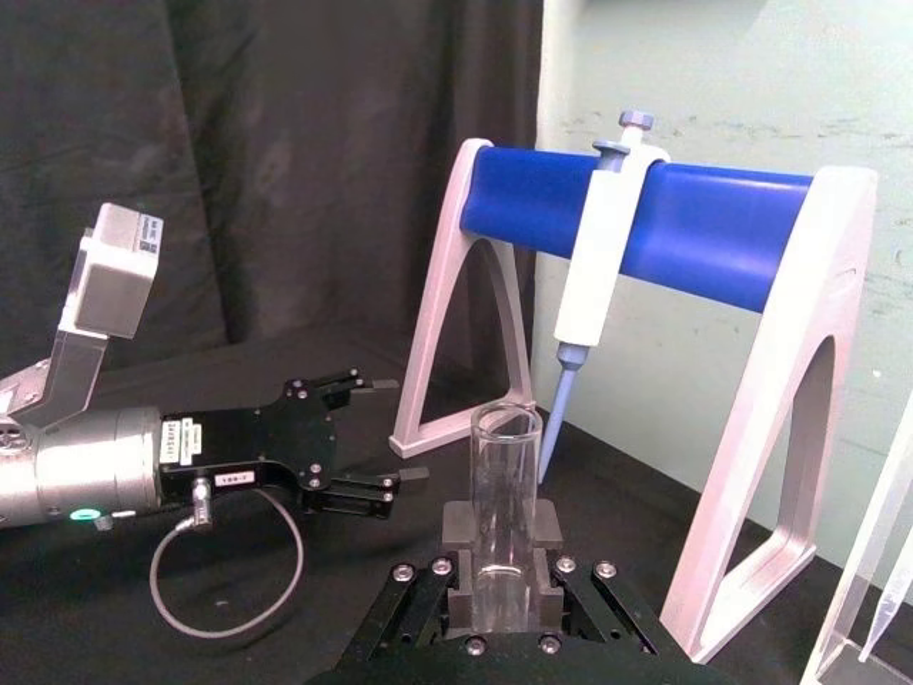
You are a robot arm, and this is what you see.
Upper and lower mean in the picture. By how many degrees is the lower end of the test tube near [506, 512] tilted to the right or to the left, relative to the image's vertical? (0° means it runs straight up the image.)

Left by 1 degree

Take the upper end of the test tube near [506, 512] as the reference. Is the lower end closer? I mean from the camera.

No

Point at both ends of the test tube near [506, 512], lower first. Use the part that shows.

[503, 634] and [509, 403]

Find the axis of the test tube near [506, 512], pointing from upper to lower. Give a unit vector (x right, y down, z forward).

(0.00, 0.98, 0.21)

